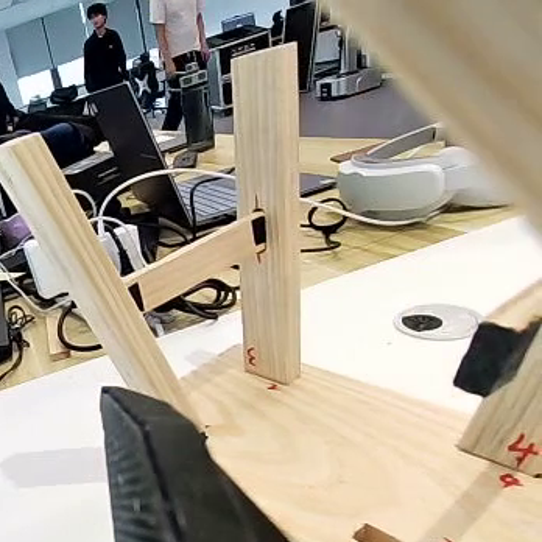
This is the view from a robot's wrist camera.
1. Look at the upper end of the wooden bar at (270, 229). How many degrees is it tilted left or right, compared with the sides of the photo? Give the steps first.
Ends: upper (265, 50); lower (274, 382)
Result: left by 2°
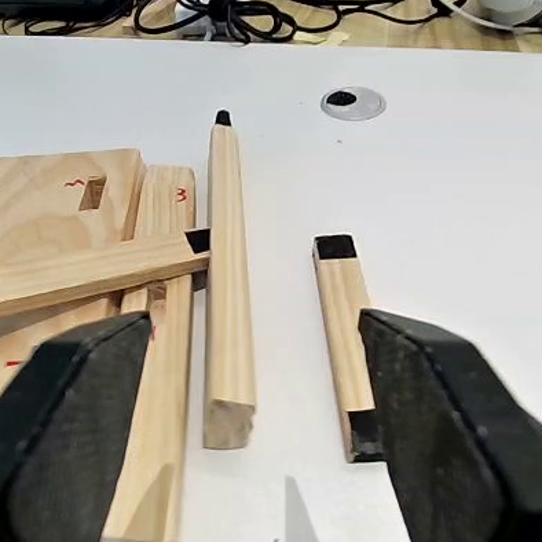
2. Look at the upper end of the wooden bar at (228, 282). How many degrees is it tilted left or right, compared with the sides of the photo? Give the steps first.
Ends: upper (222, 112); lower (233, 447)
Result: left by 2°
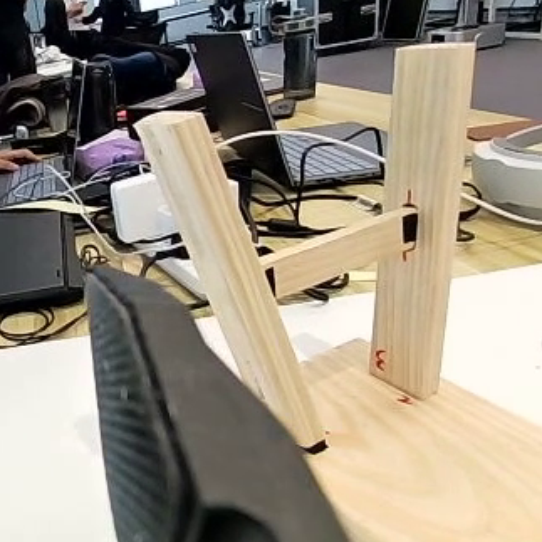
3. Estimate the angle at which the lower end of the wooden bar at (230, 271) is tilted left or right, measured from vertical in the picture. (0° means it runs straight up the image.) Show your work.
Ends: lower (305, 451); upper (164, 109)
Result: right by 23°
